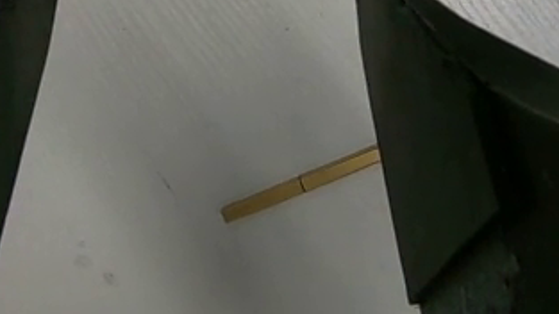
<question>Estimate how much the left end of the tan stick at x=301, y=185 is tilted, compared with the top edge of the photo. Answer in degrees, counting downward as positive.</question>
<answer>22</answer>
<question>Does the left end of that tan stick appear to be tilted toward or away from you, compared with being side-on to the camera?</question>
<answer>Away</answer>
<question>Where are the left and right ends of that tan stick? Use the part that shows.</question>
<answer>x=222, y=217 and x=379, y=153</answer>
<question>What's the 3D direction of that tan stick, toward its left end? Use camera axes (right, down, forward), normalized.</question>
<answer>x=-0.90, y=0.36, z=0.26</answer>
